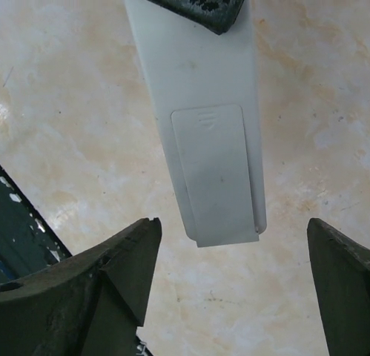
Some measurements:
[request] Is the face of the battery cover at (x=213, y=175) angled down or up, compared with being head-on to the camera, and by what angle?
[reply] down by 33°
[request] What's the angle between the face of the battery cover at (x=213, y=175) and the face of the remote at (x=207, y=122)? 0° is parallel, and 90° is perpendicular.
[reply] 0°
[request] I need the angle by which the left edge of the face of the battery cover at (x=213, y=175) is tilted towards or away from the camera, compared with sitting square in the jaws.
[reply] towards the camera by 3°
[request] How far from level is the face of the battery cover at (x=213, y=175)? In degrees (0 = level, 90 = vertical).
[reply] 21°
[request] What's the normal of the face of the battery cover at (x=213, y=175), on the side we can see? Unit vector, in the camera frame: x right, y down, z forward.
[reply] [-0.07, 0.55, -0.83]
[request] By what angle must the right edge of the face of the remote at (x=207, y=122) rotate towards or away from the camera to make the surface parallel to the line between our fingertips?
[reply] turn it towards the camera by 3°
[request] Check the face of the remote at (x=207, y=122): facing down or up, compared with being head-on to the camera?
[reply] down
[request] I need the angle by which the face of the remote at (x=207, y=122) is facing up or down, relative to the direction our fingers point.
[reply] up by 16°
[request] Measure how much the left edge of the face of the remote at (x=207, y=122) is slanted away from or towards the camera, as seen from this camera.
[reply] away from the camera by 1°
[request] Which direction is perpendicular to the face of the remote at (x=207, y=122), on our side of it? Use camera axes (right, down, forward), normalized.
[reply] [-0.07, 0.55, -0.83]
